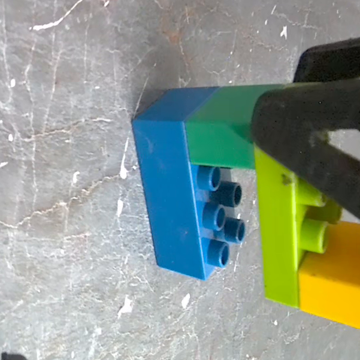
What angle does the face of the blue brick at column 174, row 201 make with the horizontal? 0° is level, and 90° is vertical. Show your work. Normal (right, down, forward): [-0.38, 0.46, -0.80]
Up: [0.91, 0.10, -0.41]
Result: 88 degrees
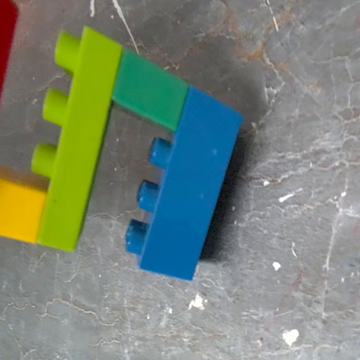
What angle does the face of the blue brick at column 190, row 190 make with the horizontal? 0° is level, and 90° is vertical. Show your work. Normal (right, down, forward): [0.10, 0.12, -0.99]
Up: [-0.77, -0.25, -0.59]
Result: 62 degrees
